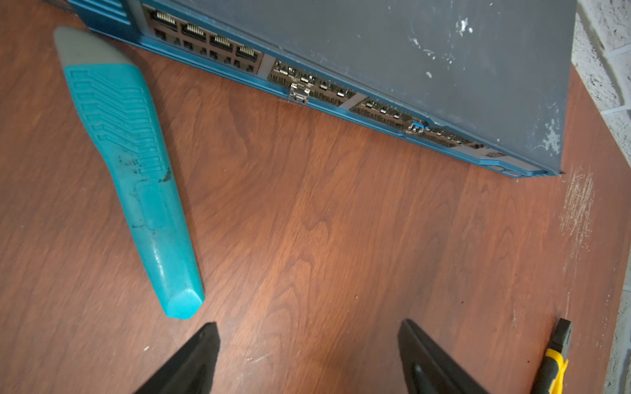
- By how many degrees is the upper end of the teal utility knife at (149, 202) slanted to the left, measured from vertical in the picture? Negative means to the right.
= 20
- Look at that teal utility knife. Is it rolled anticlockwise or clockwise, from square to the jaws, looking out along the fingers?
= Anticlockwise.
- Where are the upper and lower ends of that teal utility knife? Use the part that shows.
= (98, 61) and (191, 317)
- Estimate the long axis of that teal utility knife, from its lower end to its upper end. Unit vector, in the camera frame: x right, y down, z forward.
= x=-0.24, y=-0.96, z=-0.16
